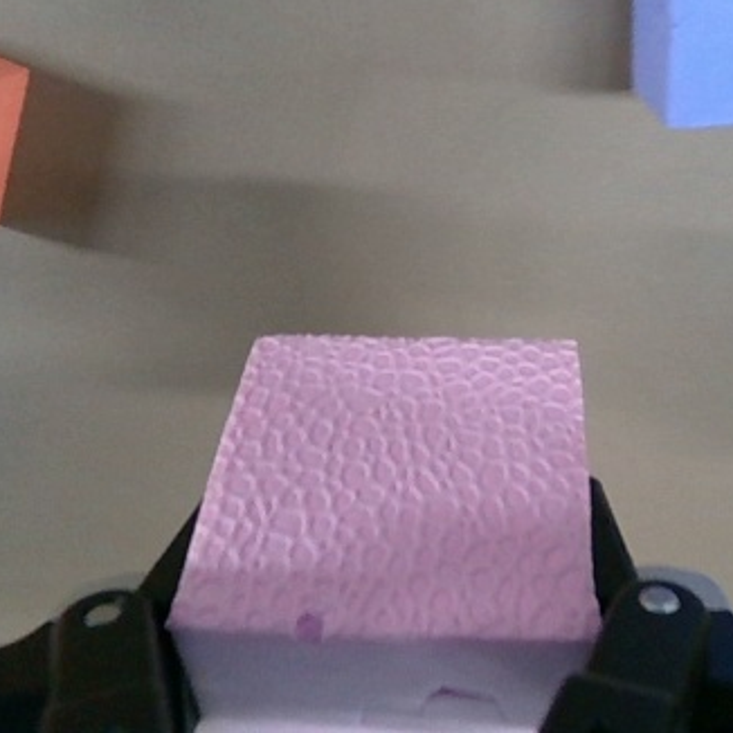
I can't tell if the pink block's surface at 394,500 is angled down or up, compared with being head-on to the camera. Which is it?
up
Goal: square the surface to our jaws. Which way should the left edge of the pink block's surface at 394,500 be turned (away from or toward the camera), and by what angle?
0°
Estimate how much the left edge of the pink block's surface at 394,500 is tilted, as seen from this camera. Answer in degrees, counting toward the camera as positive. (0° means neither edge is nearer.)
-5
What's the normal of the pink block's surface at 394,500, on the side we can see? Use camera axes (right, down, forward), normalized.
x=-0.08, y=-0.75, z=-0.65
